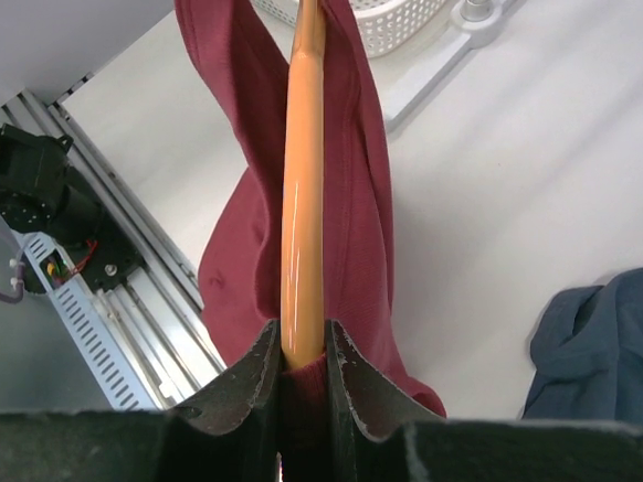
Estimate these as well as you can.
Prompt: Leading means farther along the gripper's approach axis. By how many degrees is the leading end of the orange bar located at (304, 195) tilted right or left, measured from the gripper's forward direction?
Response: 0 deg

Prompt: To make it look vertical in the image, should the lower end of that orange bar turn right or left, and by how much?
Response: turn it 1 deg right

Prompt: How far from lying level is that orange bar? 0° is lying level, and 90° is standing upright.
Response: 2 deg

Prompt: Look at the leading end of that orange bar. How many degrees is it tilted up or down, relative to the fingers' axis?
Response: 21 deg up

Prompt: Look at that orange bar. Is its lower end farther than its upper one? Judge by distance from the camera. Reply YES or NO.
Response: NO

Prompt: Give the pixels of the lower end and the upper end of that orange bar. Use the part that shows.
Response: (301, 368) and (307, 0)

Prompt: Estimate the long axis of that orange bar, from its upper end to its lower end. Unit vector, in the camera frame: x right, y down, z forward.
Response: x=0.00, y=0.92, z=-0.38

